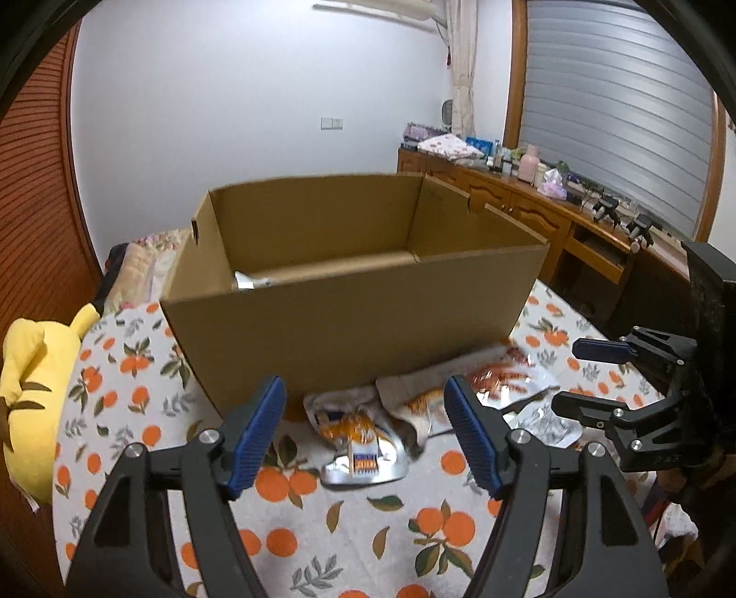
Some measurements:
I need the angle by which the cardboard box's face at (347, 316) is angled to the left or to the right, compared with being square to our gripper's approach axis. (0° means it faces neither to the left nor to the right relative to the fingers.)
24° right.
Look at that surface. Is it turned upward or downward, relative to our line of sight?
Down.
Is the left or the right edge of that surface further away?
Right.
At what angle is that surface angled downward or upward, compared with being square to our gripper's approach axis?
27° down.
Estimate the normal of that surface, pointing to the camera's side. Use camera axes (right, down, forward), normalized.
[0.38, 0.61, -0.70]
